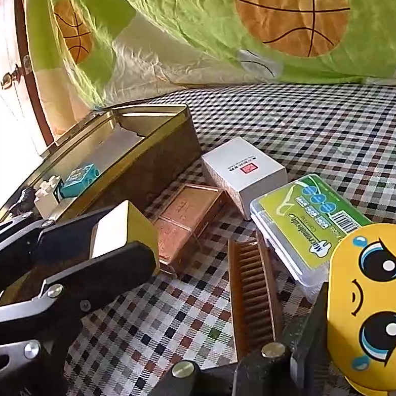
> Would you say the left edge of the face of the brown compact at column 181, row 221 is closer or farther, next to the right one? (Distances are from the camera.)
farther
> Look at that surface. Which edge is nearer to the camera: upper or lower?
lower
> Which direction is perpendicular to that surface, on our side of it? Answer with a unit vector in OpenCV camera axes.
[-0.34, -0.75, -0.57]
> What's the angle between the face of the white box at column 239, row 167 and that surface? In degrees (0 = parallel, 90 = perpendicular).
2°
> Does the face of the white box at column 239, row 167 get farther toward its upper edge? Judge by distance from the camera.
yep
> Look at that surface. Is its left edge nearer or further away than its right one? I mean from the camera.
further away
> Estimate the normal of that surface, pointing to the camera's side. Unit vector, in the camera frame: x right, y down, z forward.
[-0.36, -0.77, -0.54]
